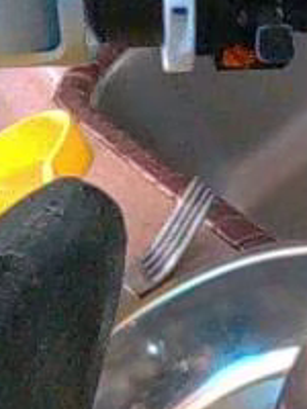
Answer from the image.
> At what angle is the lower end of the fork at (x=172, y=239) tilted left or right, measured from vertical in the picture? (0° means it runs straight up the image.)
33 degrees left
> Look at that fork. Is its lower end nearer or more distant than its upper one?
Nearer
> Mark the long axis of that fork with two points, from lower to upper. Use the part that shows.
(x=135, y=295) and (x=208, y=184)
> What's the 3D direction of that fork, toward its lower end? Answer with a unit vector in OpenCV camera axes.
(-0.53, 0.78, -0.32)
